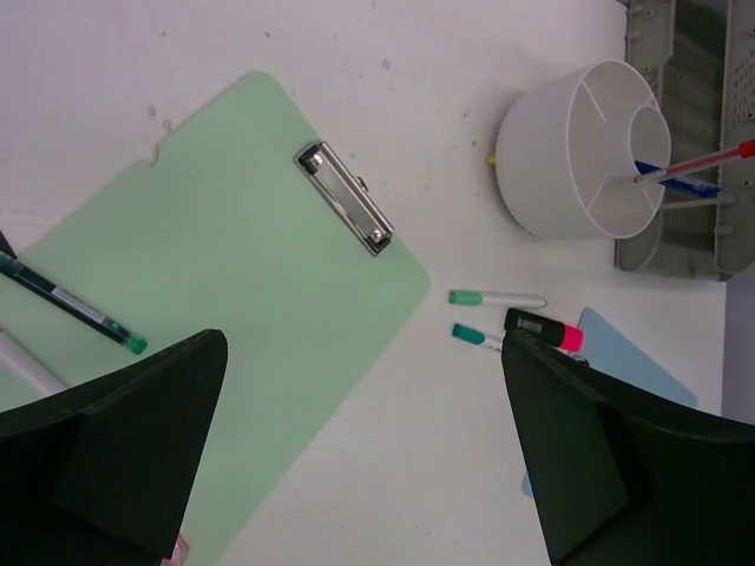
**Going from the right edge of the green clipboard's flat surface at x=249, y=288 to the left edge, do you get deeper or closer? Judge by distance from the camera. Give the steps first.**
Normal (right, down, forward): (0.52, 0.02, -0.85)
Result: closer

